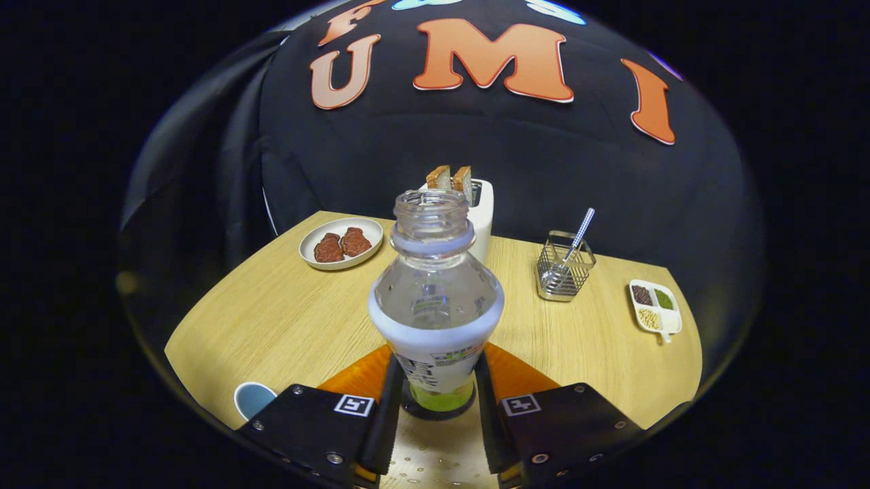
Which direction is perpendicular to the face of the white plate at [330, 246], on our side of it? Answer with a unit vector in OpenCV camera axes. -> (-0.05, -0.72, -0.69)
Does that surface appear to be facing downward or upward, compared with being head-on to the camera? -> Upward.
